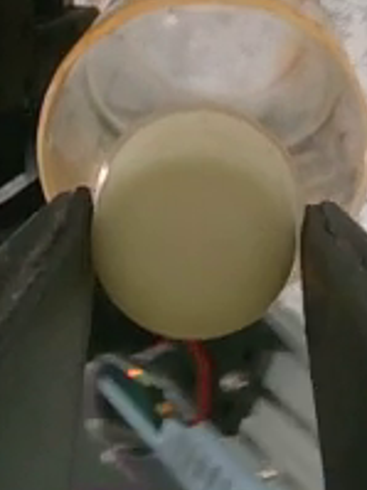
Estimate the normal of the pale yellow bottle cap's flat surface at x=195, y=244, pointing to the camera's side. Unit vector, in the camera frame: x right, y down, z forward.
(0.02, 0.33, -0.94)
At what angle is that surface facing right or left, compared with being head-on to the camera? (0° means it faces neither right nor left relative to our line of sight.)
2 degrees right.
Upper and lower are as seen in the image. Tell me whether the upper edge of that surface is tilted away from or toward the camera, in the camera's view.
Toward.
